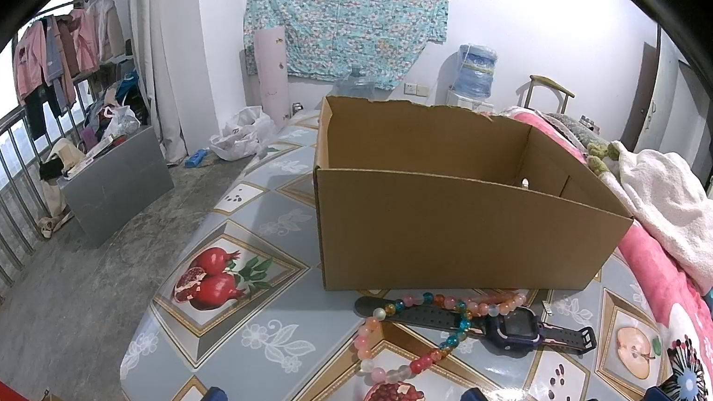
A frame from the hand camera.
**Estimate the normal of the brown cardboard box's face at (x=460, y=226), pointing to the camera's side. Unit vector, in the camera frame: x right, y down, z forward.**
x=0.07, y=0.50, z=-0.86

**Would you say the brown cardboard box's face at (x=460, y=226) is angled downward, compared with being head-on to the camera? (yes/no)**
Yes

